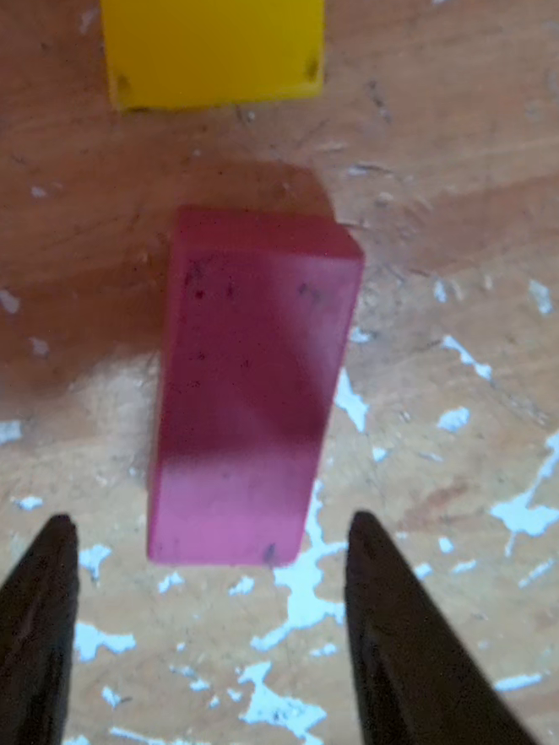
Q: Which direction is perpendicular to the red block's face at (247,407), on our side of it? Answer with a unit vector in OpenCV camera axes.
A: [0.17, 0.57, -0.80]
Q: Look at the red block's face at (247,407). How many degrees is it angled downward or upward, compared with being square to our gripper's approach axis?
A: 6 degrees up.
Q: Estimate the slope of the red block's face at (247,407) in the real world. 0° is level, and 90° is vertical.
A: 2 degrees.
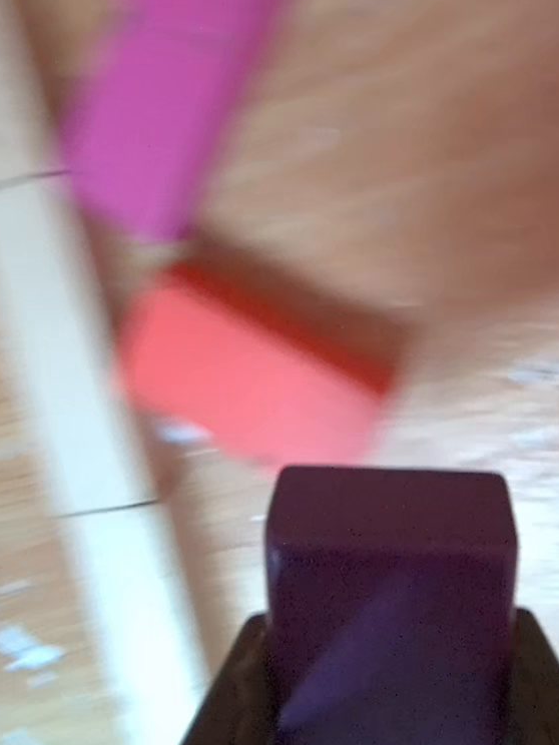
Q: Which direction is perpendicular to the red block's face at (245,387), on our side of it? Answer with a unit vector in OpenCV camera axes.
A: [-0.37, 0.31, -0.88]
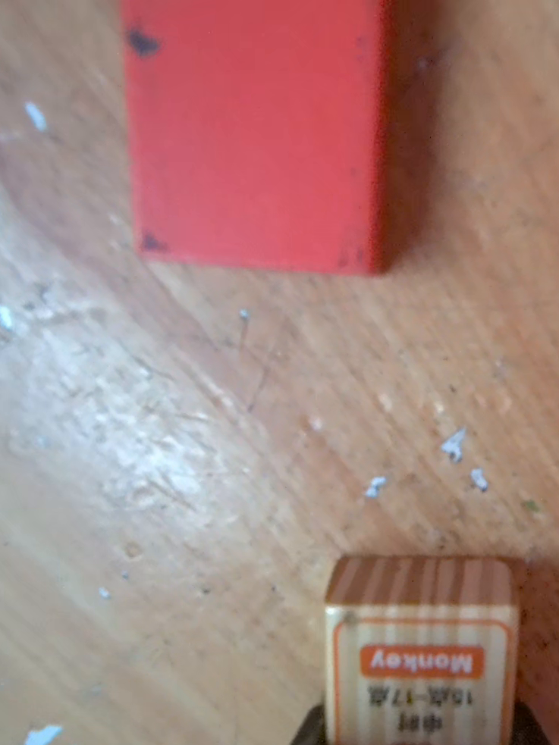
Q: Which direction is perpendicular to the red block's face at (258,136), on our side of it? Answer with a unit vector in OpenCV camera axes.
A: [-0.23, 0.13, -0.96]
